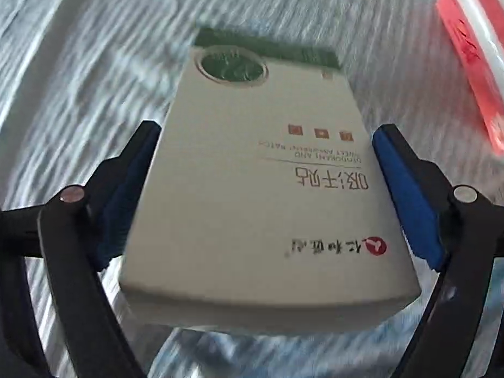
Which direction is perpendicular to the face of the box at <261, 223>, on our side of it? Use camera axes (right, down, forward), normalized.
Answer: [0.16, -0.65, -0.74]
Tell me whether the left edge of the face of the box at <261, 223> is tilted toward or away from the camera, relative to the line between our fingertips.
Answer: Toward
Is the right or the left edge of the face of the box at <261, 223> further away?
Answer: Right
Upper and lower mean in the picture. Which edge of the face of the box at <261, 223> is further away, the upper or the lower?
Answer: Upper
